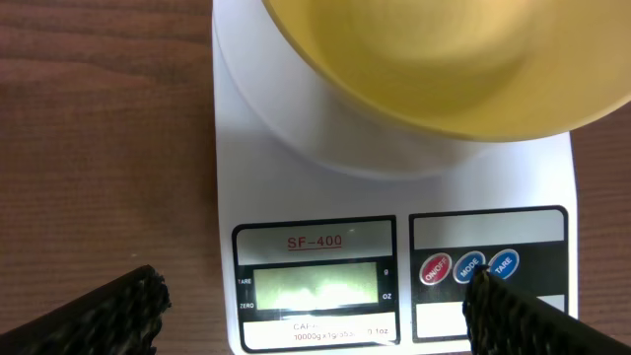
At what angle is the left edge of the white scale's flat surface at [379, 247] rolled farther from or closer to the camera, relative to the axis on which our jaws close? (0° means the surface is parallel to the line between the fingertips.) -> 1° closer.
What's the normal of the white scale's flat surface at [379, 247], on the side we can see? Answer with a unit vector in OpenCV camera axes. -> [0.01, 0.04, -1.00]
